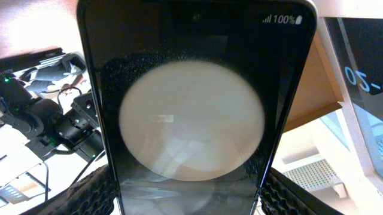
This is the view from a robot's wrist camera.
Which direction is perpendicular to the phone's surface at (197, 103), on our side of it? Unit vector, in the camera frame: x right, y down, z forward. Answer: [-0.01, 0.43, -0.90]
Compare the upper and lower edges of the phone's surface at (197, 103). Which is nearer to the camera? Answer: Upper
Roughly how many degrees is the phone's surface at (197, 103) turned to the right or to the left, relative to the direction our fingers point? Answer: 0°
